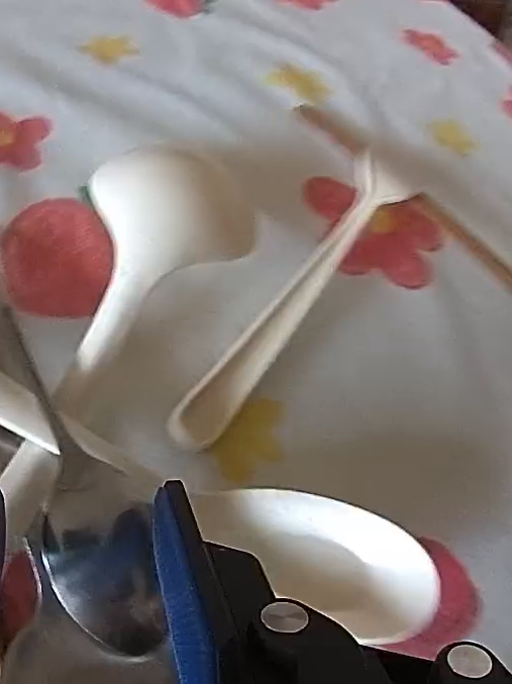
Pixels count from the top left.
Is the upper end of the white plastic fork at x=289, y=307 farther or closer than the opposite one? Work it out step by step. Ends: upper x=393, y=167; lower x=178, y=443
Axis, lower to upper (right, down, forward): (0.52, -0.64, 0.57)
Result: farther
